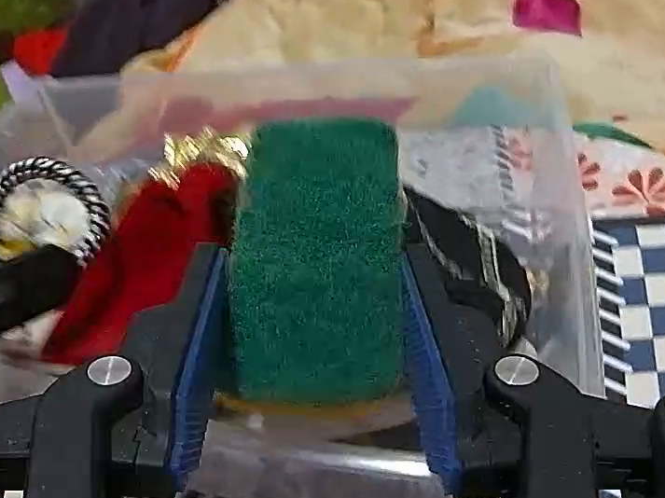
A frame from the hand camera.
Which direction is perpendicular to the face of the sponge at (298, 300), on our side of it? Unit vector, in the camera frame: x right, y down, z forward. x=-0.06, y=-0.26, z=-0.96
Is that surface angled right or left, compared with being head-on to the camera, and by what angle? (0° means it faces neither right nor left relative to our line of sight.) left by 7°
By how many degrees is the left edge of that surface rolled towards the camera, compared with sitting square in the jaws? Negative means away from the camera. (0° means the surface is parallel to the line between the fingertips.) -6
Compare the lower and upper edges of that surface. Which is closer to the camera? the lower edge
